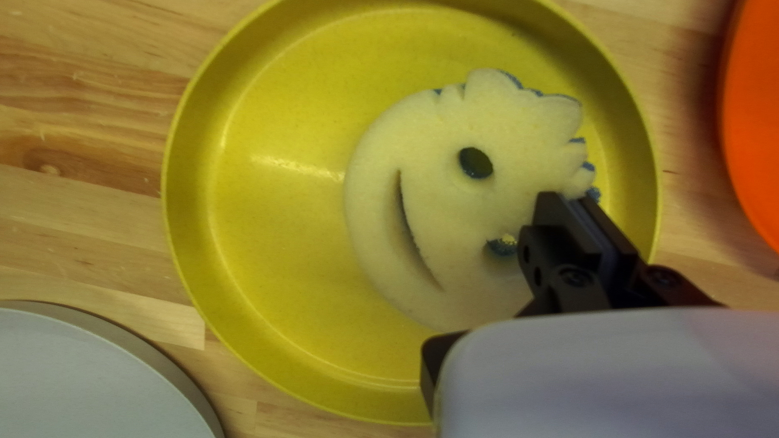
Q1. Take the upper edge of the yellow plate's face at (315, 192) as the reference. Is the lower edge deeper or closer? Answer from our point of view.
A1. Deeper.

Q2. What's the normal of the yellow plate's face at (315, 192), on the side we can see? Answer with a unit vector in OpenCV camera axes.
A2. (-0.06, 0.40, -0.91)

